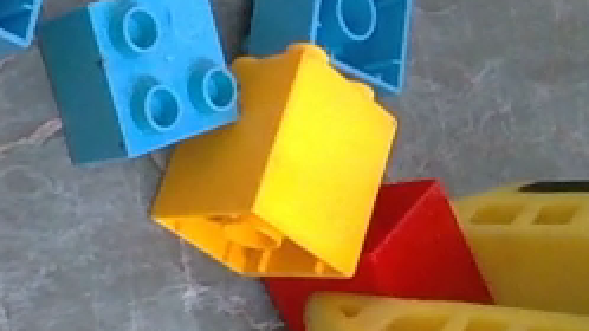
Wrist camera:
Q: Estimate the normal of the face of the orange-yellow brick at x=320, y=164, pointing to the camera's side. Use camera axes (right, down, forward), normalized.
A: (0.73, -0.09, -0.67)
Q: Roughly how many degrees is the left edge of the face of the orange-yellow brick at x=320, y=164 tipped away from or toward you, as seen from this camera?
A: Toward me by 49 degrees
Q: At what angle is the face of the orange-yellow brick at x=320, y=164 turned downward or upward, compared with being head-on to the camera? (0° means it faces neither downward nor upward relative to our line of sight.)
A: Upward by 8 degrees
